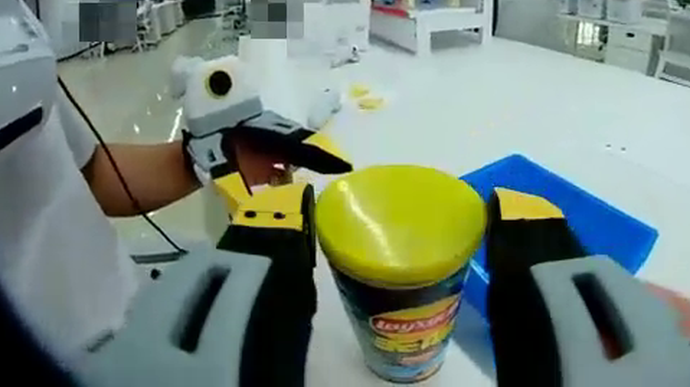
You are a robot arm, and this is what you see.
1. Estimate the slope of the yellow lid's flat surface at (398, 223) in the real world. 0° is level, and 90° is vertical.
8 degrees
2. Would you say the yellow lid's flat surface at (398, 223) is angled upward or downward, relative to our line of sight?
up
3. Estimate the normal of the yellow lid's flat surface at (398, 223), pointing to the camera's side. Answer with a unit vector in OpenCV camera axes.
[-0.10, -0.66, -0.75]
